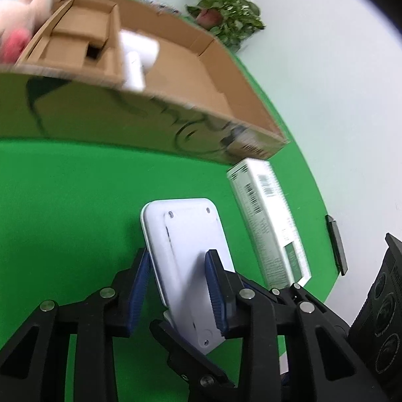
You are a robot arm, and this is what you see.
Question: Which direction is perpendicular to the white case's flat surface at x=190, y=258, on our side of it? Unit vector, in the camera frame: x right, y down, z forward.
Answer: [0.60, -0.34, -0.72]

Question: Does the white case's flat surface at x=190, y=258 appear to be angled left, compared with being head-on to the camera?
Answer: nope

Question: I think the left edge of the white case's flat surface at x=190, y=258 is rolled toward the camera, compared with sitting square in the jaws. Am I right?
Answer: yep

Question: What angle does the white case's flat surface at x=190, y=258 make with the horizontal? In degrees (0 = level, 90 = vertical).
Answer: 3 deg

